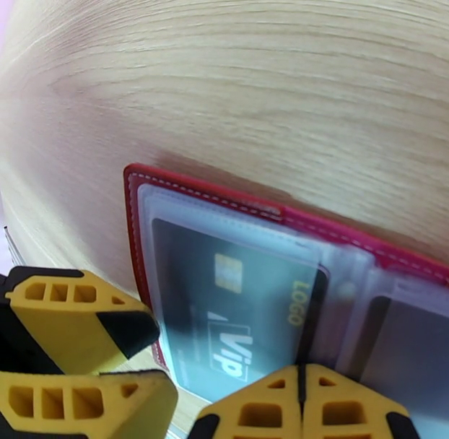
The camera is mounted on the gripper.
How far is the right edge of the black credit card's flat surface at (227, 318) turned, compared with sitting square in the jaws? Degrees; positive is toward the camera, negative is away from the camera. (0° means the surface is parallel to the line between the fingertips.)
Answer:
19
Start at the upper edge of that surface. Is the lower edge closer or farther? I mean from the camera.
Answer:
Farther.
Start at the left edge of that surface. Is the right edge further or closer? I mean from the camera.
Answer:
Closer.
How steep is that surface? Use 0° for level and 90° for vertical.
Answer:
5 degrees.
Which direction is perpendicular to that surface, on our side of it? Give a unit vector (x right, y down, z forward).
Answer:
[-0.53, 0.32, -0.78]
